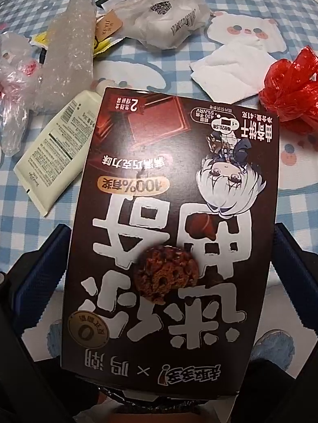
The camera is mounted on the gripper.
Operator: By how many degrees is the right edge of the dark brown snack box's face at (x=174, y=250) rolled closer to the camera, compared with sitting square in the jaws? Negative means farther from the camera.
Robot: 0
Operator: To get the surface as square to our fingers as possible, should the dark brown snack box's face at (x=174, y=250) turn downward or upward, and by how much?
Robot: turn it 31 degrees down
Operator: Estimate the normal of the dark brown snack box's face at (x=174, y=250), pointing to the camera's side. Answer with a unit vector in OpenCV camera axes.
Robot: x=-0.04, y=-0.08, z=-1.00
